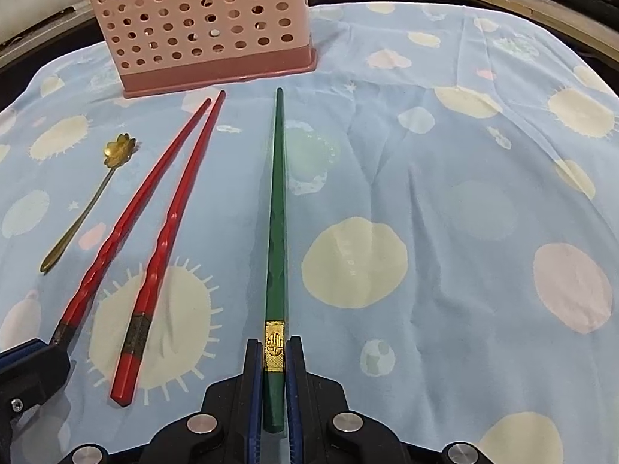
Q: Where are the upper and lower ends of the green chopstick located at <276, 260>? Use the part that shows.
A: <280, 88> and <273, 433>
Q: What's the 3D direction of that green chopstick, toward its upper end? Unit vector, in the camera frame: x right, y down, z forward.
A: x=-0.04, y=-0.70, z=0.71
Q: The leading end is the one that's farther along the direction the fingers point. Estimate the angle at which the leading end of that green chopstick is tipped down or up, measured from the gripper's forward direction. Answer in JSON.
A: {"direction": "up", "degrees": 34}
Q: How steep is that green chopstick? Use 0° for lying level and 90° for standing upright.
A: 4°.
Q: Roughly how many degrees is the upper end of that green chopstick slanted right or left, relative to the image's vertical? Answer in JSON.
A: {"direction": "right", "degrees": 1}
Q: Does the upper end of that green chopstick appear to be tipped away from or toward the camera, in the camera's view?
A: Away.
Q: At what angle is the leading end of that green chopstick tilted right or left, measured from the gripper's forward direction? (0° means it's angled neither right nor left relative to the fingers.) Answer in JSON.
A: {"direction": "right", "degrees": 1}
